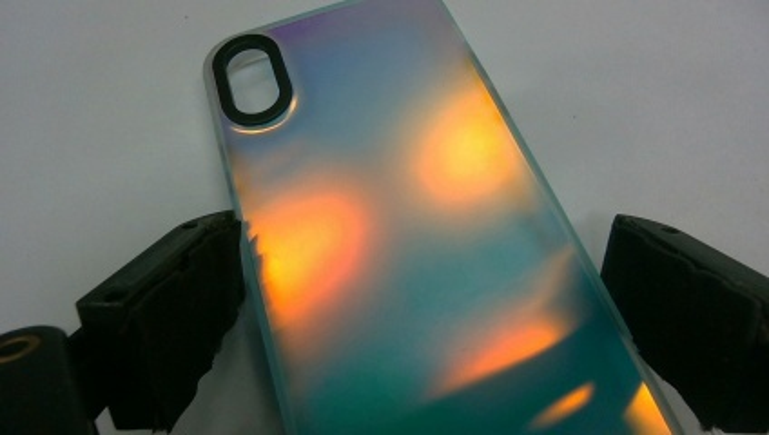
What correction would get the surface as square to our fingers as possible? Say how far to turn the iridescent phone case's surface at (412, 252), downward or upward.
Turn it 37 deg down.
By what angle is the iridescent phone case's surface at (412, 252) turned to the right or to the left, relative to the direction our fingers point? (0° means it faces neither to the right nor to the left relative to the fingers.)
0 deg.
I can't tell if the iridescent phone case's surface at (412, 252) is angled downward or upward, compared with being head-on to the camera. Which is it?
Up.
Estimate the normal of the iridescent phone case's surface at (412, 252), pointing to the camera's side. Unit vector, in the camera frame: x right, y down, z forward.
[0.00, -0.33, -0.94]
